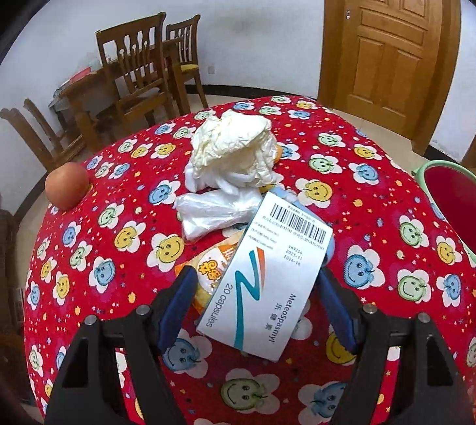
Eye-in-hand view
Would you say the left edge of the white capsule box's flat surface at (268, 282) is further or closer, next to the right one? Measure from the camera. closer
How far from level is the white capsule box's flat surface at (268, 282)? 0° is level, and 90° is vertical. 24 degrees
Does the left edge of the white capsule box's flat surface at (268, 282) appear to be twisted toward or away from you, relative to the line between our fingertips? toward me
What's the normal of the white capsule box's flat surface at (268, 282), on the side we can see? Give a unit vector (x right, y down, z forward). (0.12, -0.32, -0.94)
